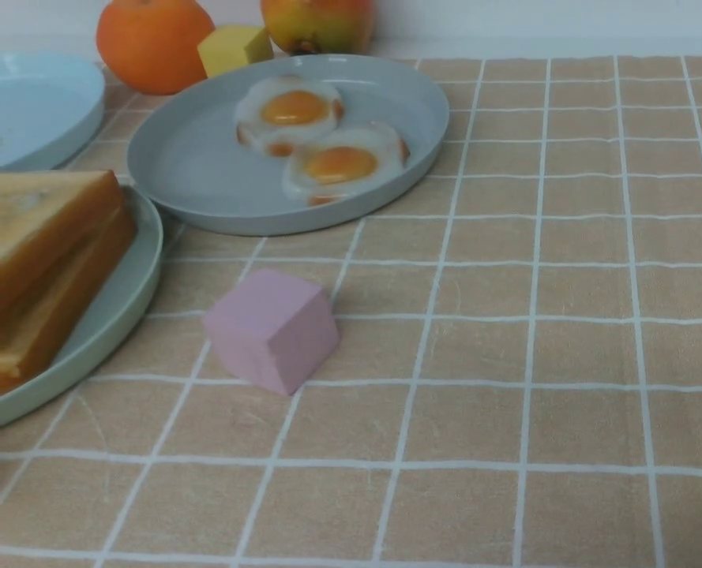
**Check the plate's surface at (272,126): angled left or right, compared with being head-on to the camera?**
Left

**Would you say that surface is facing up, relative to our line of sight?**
Yes

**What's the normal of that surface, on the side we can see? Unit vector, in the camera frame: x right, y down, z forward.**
[-0.24, -0.70, -0.67]

